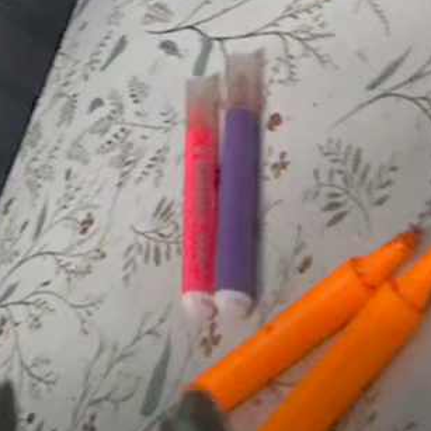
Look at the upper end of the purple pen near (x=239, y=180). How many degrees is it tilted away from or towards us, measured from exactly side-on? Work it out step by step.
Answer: Ends: upper (x=244, y=52); lower (x=234, y=318)
Axis, lower to upper (right, down, forward): x=0.06, y=-0.79, z=0.61
Result: 40 degrees away
